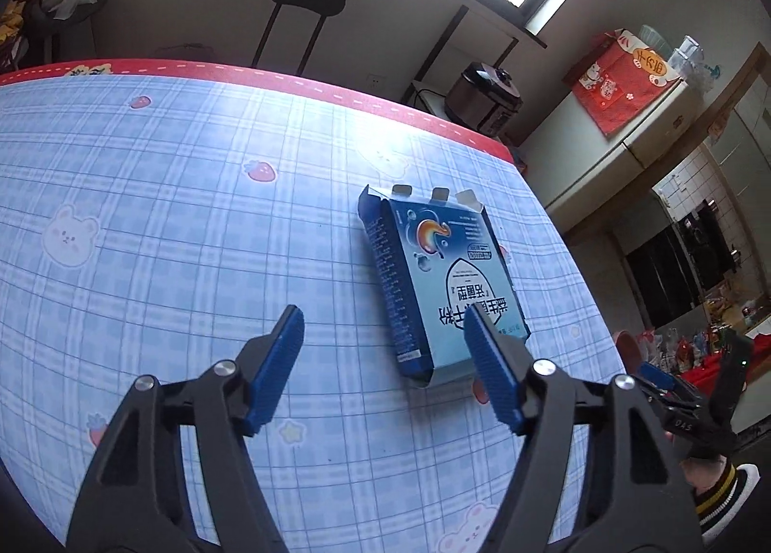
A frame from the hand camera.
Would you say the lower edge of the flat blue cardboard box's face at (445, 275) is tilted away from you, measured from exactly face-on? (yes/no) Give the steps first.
Normal (right, down, forward): (0.48, -0.39, -0.79)
Result: No.
